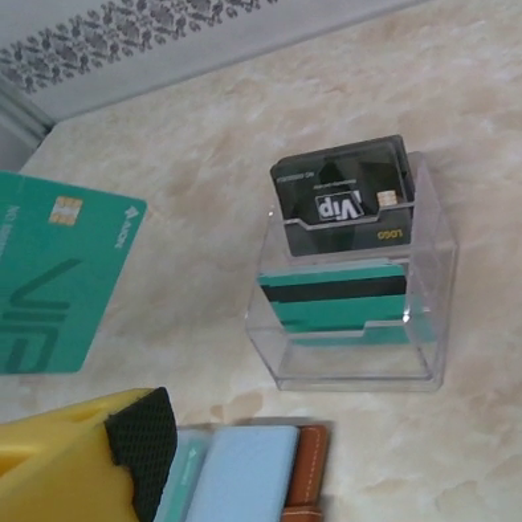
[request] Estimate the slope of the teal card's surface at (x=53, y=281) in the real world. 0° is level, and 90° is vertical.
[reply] 83 degrees.
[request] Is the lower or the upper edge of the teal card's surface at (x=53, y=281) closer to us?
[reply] Upper.
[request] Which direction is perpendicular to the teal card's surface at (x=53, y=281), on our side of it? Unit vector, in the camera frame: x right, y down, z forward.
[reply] x=0.27, y=0.45, z=-0.85
